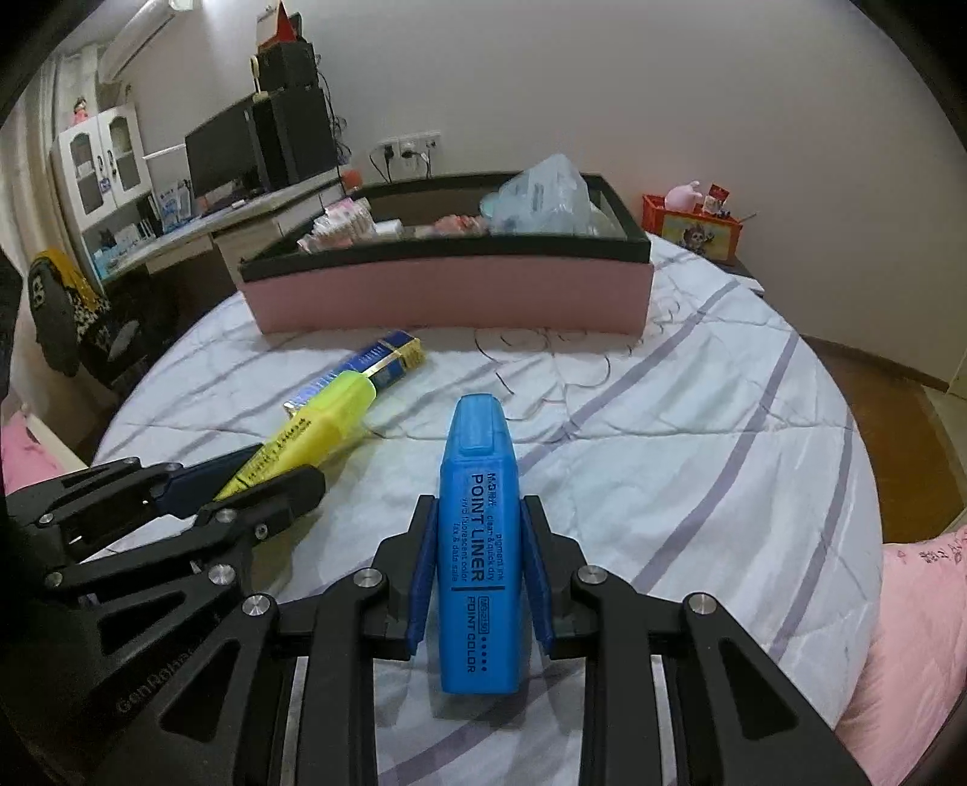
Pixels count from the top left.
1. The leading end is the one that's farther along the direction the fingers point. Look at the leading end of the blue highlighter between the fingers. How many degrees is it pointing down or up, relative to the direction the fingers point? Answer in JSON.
{"direction": "up", "degrees": 41}
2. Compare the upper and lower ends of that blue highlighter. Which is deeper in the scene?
upper
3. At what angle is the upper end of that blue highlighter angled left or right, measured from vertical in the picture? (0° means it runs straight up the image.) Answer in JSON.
{"direction": "left", "degrees": 1}
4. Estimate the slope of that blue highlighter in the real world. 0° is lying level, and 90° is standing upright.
11 degrees
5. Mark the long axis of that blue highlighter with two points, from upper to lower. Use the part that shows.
column 476, row 394 and column 479, row 694
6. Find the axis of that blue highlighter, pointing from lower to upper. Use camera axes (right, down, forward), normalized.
[-0.02, -0.80, 0.60]
